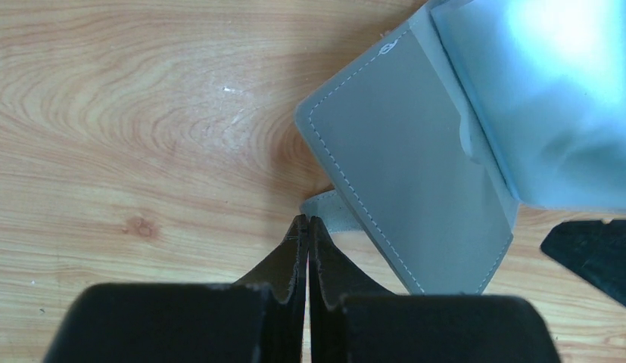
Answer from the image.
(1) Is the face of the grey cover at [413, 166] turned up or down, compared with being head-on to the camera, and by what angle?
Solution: 5° up
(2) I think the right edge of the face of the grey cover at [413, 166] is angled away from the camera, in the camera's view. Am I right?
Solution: yes
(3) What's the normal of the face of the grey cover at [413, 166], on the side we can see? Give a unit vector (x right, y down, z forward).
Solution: (0.50, -0.03, -0.87)
